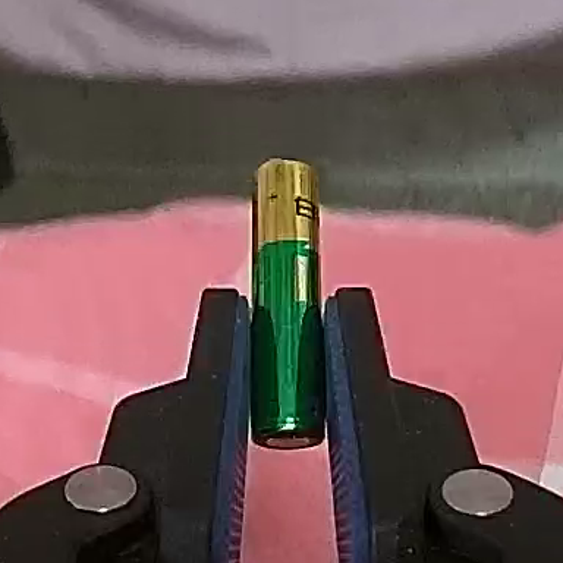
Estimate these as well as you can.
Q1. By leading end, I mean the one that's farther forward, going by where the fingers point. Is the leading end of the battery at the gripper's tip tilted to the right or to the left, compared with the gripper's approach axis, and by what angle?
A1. 1 degree left.

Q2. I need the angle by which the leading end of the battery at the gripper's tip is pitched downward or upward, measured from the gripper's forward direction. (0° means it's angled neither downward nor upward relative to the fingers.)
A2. 27 degrees up.

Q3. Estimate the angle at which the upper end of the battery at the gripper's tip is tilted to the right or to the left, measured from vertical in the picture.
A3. 1 degree left.

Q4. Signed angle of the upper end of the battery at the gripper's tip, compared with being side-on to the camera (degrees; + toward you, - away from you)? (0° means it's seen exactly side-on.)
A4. -35

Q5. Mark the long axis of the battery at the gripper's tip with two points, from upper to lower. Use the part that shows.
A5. (x=283, y=158) and (x=290, y=449)

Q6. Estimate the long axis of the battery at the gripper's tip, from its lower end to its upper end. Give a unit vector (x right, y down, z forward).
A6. [-0.02, -0.82, 0.58]

